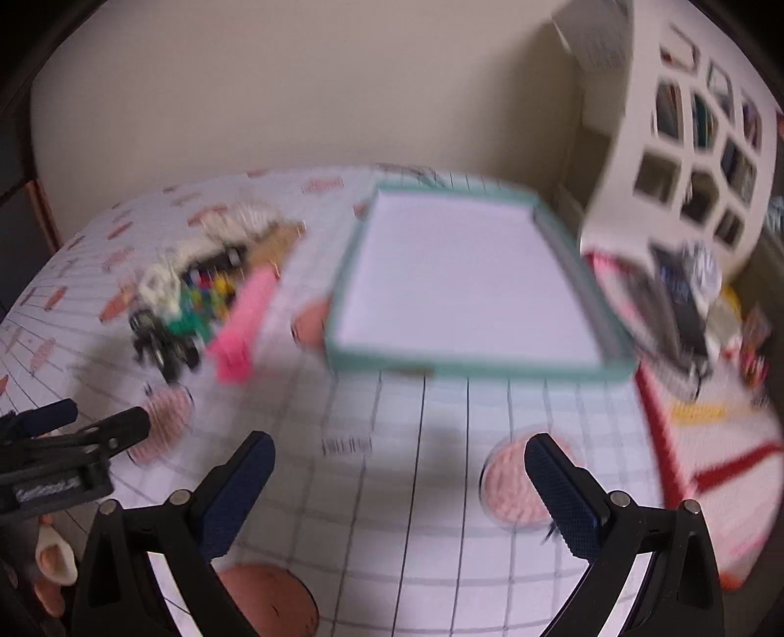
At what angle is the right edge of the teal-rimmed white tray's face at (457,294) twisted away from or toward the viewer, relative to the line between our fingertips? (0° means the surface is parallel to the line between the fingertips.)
Away by 1 deg

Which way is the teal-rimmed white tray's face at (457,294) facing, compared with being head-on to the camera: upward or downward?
Up

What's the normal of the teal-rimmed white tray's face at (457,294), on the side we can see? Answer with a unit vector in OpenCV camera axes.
x=0.01, y=-0.70, z=-0.71

